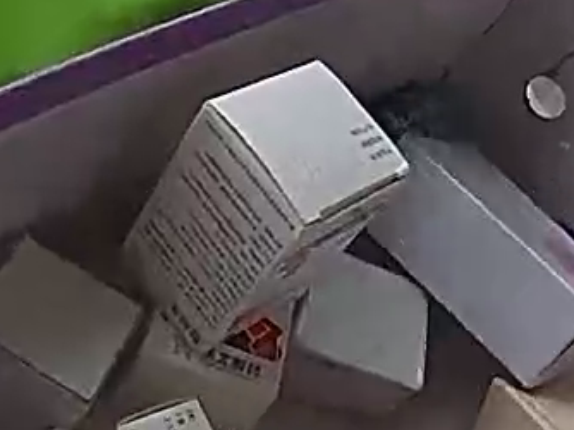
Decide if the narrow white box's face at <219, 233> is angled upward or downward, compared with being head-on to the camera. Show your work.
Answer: Normal (right, down, forward): x=-0.64, y=0.38, z=-0.66
Result: Down
